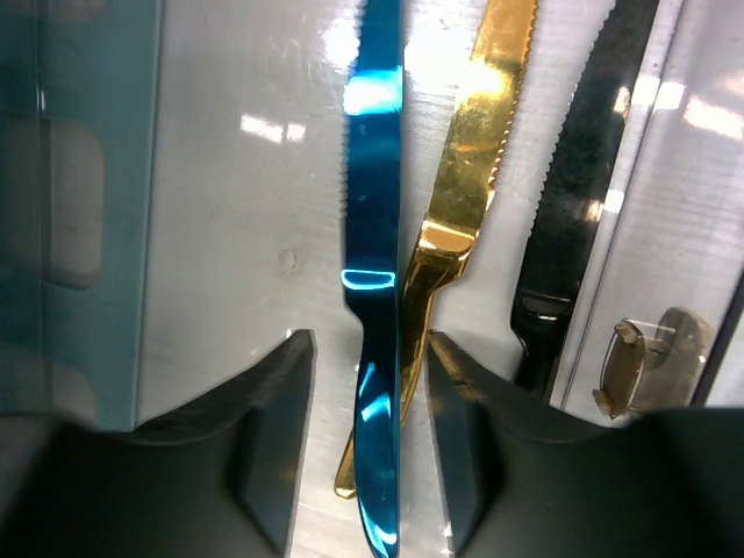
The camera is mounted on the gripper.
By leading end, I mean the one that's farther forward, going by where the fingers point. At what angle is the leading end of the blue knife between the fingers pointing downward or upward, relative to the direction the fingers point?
47° up
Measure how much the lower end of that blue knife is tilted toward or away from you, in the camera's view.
8° away
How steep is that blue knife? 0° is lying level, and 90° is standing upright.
6°
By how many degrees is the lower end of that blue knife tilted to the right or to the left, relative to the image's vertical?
1° right
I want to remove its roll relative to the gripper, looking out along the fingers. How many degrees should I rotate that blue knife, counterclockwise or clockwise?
turn it 1° CW
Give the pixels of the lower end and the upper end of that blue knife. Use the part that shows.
(379, 557) and (367, 0)
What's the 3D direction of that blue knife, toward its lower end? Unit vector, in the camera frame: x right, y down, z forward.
(0.02, 0.99, 0.10)
